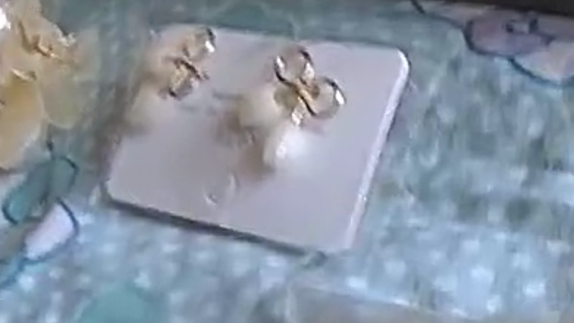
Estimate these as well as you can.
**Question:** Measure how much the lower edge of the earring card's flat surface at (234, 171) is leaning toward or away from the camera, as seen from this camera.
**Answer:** Toward by 14°.

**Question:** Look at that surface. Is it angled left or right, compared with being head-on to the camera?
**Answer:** Left.

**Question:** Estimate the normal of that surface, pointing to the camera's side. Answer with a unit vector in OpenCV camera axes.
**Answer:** x=-0.52, y=-0.21, z=-0.83

